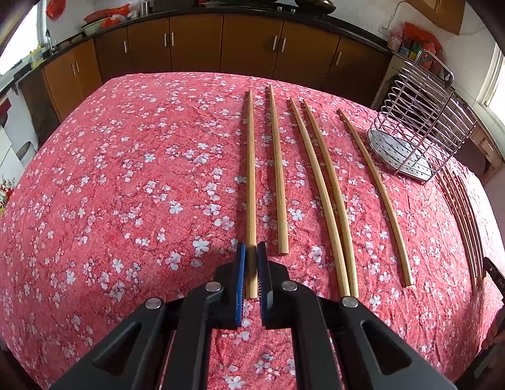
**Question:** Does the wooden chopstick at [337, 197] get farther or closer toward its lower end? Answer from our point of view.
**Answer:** closer

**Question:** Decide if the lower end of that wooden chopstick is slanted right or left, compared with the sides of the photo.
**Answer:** right

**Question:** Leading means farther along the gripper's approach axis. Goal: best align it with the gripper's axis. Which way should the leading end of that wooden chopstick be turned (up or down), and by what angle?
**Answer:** turn it 41° down

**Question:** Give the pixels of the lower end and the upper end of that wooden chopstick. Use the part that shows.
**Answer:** [354, 298] and [305, 99]

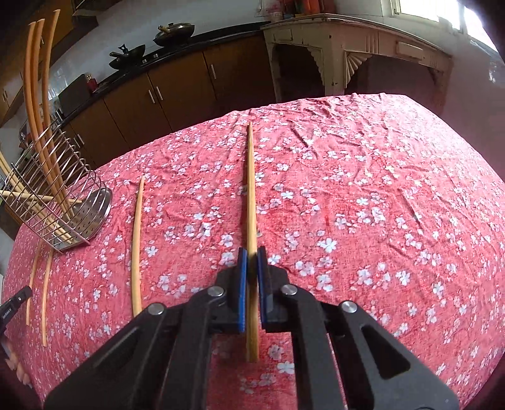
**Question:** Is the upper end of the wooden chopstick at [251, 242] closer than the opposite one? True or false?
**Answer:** false

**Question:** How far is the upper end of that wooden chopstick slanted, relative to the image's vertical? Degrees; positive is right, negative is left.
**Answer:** -1

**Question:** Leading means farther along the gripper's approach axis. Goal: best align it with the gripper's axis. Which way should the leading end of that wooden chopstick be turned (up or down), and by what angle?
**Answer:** turn it 35° down

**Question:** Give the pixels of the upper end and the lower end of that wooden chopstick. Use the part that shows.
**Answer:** [250, 121] and [253, 362]

